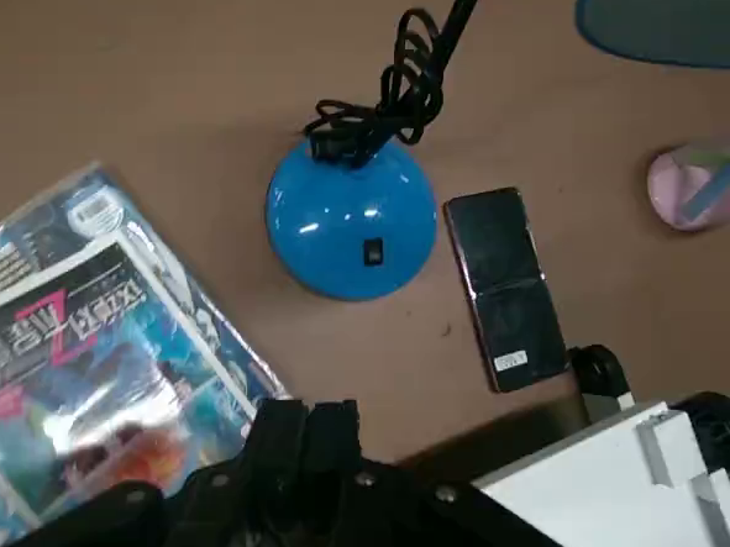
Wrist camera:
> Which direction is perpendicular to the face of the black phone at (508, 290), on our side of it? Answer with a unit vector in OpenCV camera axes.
(0.28, -0.15, -0.95)
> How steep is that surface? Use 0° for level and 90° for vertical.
1°
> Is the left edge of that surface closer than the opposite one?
yes
